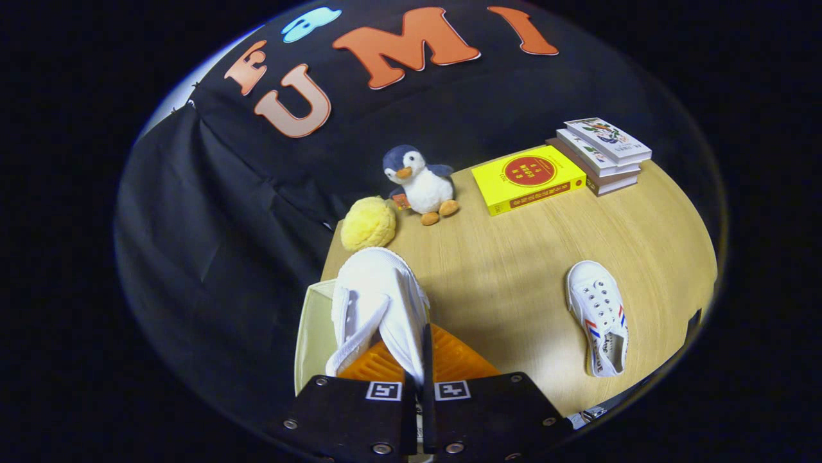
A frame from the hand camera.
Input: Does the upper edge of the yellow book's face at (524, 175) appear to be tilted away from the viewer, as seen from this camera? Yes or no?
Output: yes
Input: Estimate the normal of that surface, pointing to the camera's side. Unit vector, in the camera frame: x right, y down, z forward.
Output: x=-0.47, y=-0.57, z=-0.68
